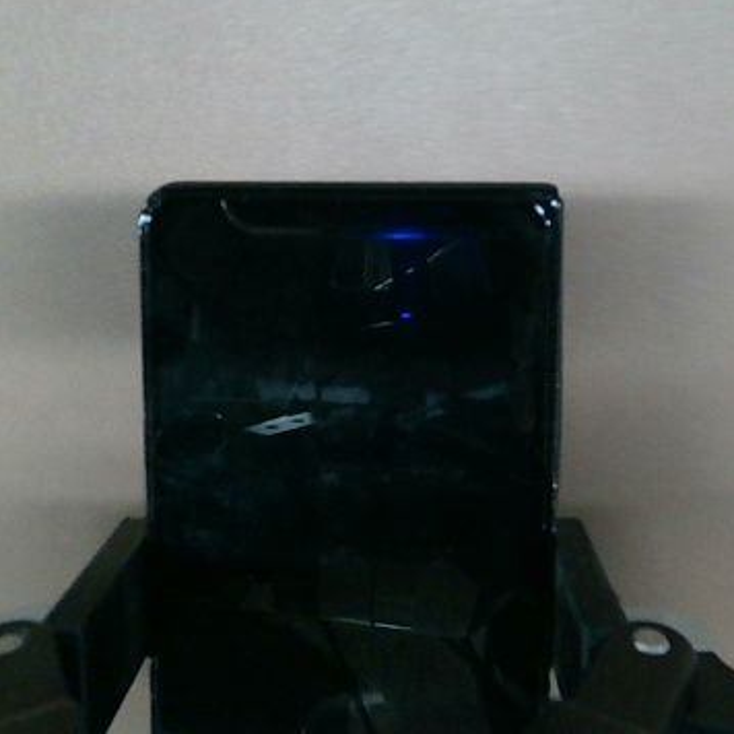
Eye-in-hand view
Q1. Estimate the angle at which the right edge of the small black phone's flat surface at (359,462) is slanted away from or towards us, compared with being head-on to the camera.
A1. 7° towards us

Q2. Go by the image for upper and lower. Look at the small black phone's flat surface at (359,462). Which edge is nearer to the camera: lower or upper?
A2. the upper edge

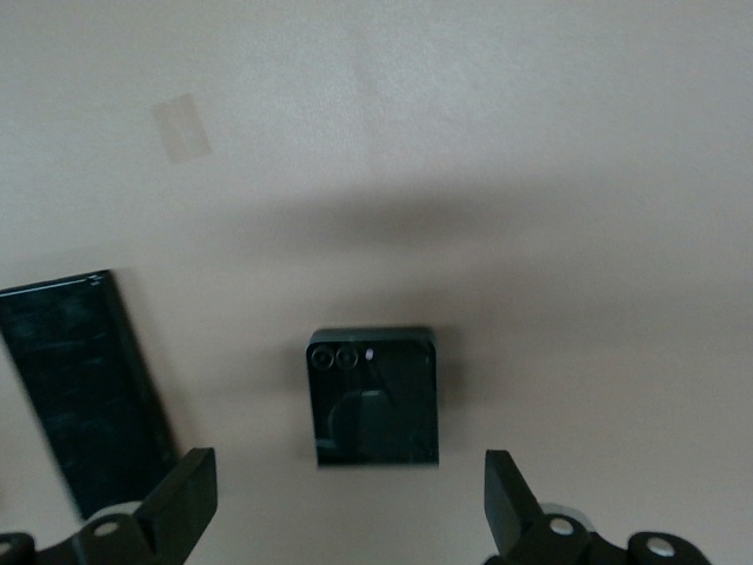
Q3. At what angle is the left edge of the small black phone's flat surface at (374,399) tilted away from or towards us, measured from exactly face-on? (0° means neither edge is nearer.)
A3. 4° away from us

